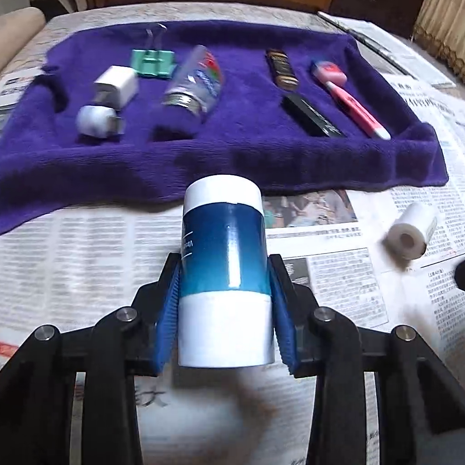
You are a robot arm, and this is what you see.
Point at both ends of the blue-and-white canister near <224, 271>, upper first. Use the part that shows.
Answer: <219, 175> and <229, 367>
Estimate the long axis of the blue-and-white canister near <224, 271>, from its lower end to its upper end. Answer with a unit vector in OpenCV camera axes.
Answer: (-0.06, -0.94, 0.35)
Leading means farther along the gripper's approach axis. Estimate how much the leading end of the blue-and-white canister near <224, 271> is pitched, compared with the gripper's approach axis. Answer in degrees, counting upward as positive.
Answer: 46
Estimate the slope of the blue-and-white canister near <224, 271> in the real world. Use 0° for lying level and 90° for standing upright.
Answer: 7°.
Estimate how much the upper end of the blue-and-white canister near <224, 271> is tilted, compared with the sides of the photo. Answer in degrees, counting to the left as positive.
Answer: 3
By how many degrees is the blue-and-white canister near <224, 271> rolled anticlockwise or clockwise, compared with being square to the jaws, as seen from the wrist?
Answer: 4° anticlockwise.
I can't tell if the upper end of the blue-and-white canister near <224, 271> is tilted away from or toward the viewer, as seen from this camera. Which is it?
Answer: Away from the viewer.
